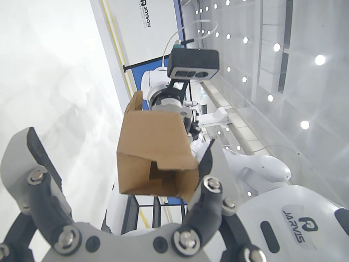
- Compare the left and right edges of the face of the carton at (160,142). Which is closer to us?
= Left.
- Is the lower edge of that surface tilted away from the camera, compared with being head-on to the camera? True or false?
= False.
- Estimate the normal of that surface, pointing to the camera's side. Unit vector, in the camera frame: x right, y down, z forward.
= (0.17, -0.77, -0.62)
